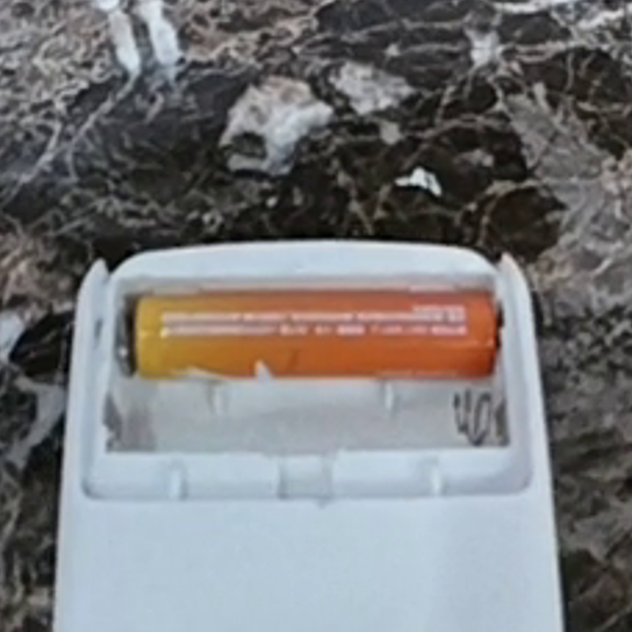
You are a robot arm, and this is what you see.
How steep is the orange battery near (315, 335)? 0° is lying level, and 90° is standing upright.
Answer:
8 degrees
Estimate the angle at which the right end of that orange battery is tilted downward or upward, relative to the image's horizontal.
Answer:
1 degree up
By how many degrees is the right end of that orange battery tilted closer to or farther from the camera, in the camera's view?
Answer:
0 degrees
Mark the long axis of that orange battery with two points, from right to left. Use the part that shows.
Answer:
(497, 334) and (134, 337)
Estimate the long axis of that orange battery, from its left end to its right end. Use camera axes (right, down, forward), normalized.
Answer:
[1.00, -0.01, -0.01]
